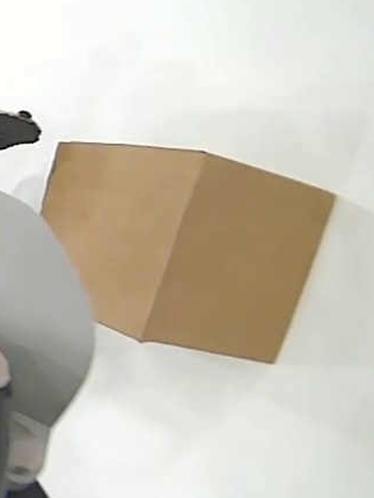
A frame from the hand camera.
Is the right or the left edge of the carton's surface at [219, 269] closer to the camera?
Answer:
The left edge.
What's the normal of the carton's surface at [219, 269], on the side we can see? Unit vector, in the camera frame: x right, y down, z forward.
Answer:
x=0.71, y=0.23, z=-0.67
